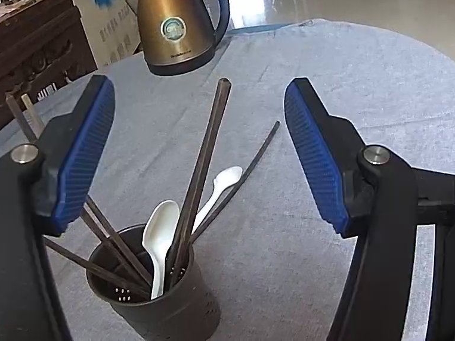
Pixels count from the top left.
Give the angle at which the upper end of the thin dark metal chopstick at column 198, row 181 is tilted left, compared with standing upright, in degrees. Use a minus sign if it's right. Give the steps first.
Ends: upper column 225, row 78; lower column 167, row 282
Axis, lower to upper (right, down, forward): (0.25, -0.93, -0.26)
Up: (-0.20, -0.73, -0.65)
Result: -33
